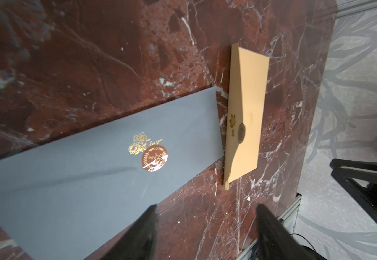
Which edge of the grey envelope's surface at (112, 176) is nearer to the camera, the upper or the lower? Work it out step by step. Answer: Normal (right, down, forward): (0.55, 0.22, -0.81)
Result: upper
